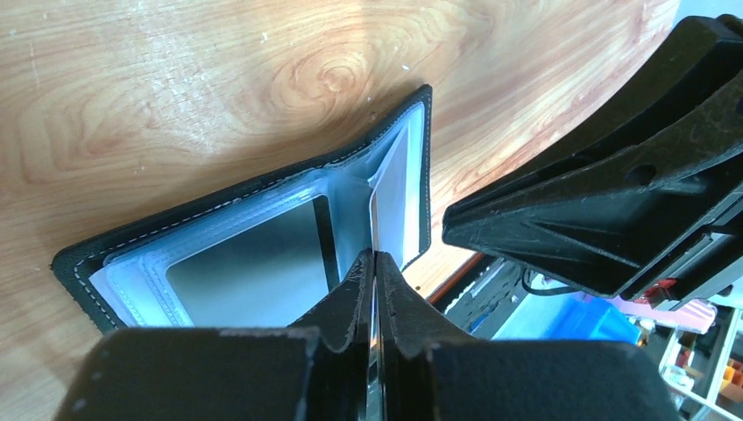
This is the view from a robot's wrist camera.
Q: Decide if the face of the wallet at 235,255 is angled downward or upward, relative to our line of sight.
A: Down
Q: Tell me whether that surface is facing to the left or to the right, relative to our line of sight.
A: Right
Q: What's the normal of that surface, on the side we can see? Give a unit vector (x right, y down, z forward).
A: x=0.67, y=0.36, z=-0.65
